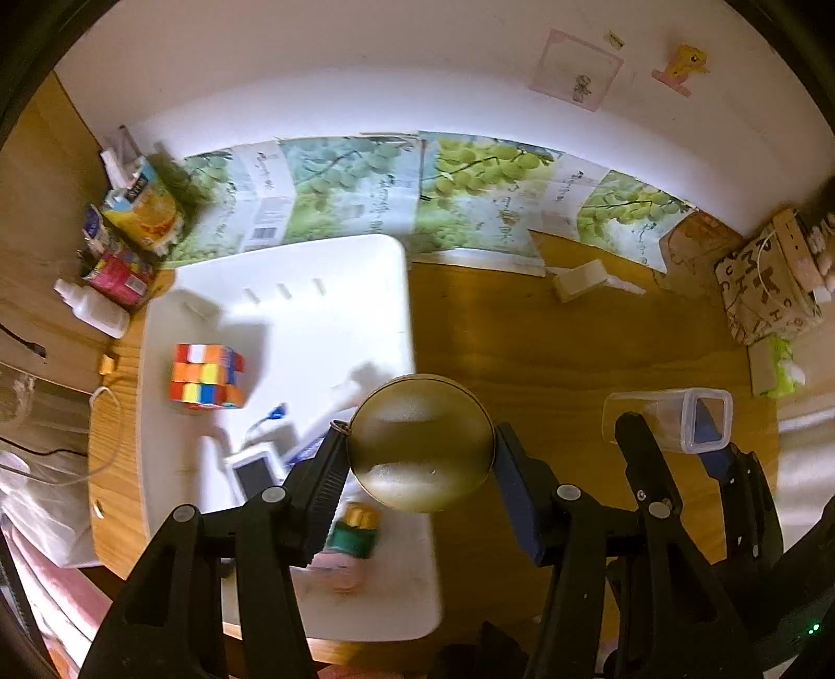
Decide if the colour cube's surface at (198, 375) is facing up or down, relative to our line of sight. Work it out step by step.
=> Normal (right, down, forward): [0.08, -0.29, -0.95]
Result: up
